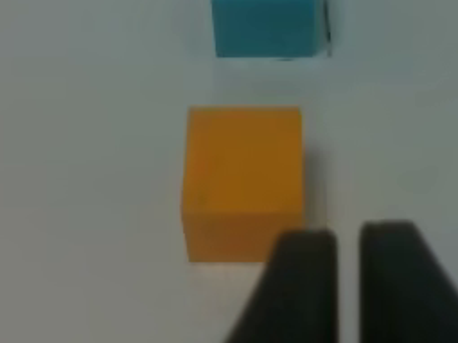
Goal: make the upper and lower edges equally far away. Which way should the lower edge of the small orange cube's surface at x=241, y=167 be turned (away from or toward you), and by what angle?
turn it 28° away from me
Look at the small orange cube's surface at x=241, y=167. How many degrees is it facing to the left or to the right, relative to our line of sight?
6° to the left
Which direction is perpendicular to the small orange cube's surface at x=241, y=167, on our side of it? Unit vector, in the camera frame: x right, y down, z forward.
(-0.10, -0.46, -0.88)
